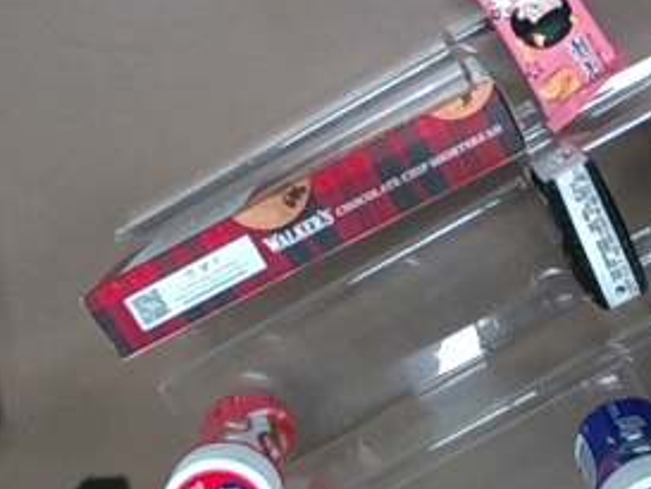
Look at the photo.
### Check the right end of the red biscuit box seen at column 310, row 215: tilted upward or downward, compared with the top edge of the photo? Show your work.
Ends: right column 513, row 119; left column 92, row 319
Result: Up.

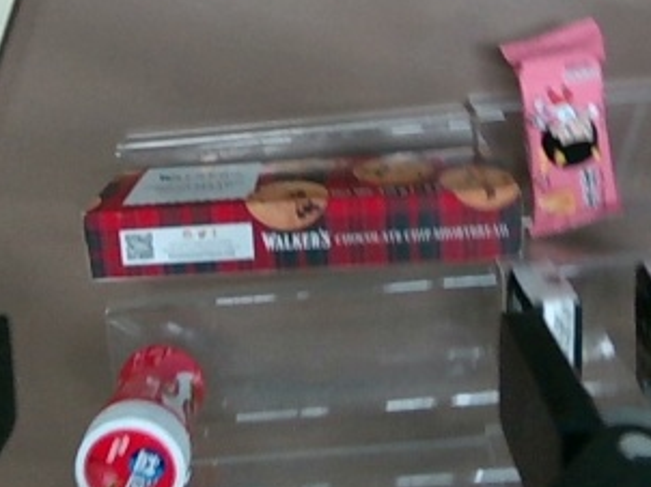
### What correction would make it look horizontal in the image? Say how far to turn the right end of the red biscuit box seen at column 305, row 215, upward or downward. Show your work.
Ends: right column 523, row 203; left column 85, row 225
Result: Turn it down by 3°.

